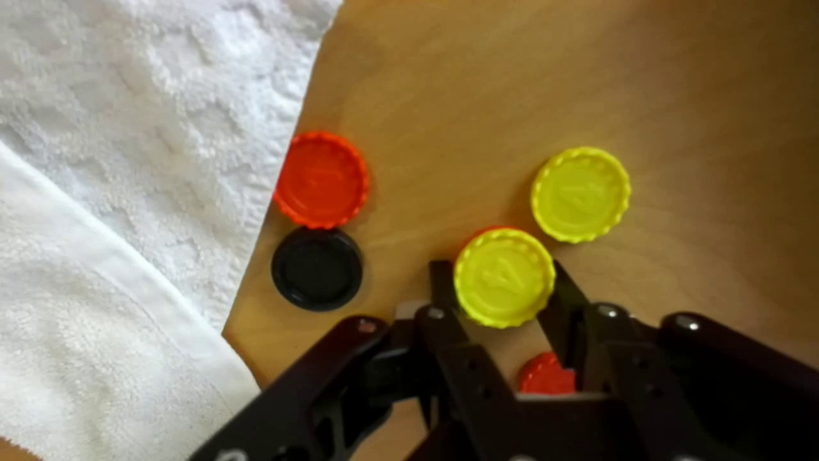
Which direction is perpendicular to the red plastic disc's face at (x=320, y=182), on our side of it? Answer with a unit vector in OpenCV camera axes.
(0.00, 0.39, -0.92)
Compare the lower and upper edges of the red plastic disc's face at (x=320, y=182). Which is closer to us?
Upper.
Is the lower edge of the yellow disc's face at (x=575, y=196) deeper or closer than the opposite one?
Deeper.
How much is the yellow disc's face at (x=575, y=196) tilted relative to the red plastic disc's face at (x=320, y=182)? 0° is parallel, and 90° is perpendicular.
1°.
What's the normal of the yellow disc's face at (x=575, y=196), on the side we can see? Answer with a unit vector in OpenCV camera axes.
(-0.02, 0.38, -0.92)
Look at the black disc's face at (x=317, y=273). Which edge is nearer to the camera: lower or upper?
Upper.
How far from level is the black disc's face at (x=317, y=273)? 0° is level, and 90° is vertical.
2°.
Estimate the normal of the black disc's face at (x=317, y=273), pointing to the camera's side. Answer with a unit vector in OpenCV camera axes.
(-0.04, 0.39, -0.92)
